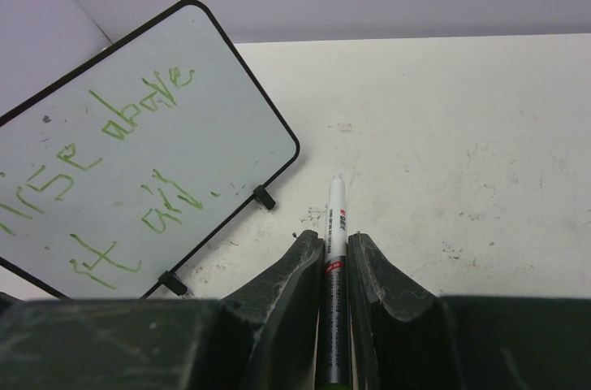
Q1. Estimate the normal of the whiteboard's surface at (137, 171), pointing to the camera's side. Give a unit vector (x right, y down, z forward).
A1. [0.48, 0.24, -0.84]

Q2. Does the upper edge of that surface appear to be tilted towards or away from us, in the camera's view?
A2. Towards

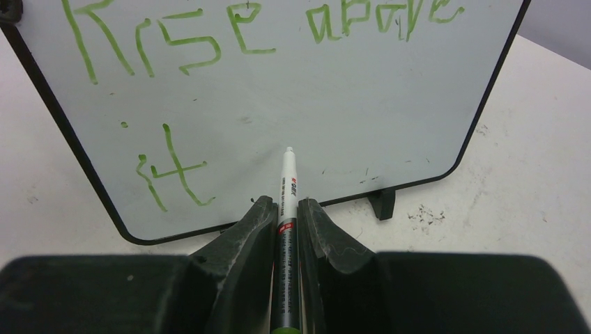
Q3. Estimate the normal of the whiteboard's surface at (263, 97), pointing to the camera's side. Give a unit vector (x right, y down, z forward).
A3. [0.26, 0.67, -0.69]

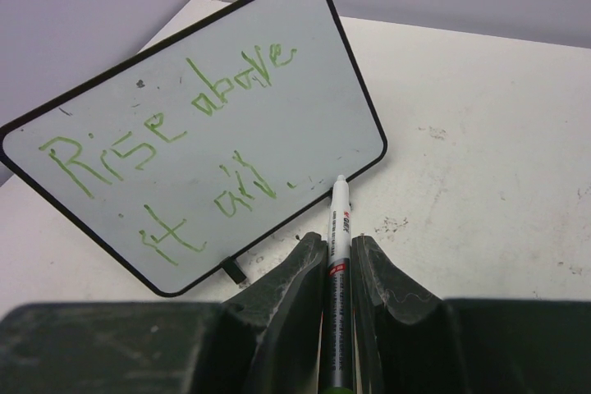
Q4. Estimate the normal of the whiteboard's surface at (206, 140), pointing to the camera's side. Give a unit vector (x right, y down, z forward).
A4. [0.33, 0.40, -0.86]

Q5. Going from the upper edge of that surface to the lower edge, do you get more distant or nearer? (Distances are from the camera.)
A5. More distant

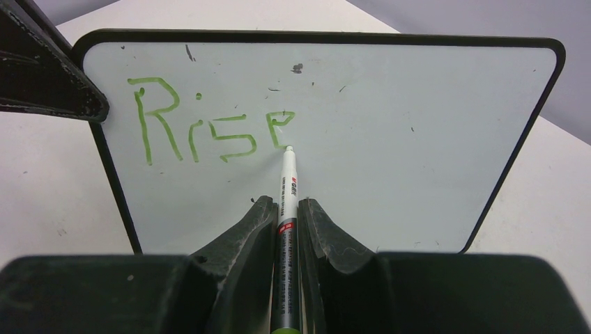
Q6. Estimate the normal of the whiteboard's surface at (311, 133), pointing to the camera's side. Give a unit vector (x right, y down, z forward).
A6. [0.18, 0.53, -0.83]

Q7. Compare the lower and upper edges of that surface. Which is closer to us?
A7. Upper

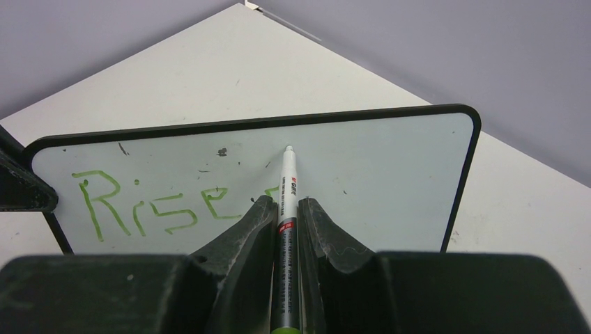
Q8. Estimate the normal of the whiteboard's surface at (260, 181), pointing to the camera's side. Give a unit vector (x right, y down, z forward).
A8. [0.16, 0.44, -0.88]

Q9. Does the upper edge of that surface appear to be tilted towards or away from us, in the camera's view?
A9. Towards

